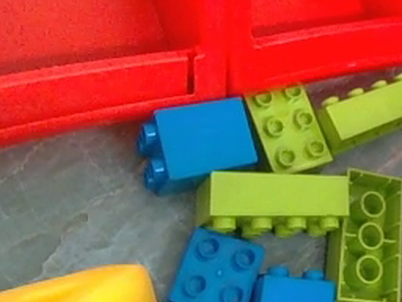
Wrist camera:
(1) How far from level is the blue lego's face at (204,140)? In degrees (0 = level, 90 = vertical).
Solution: 3°
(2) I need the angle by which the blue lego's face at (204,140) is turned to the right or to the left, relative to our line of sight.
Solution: right by 12°
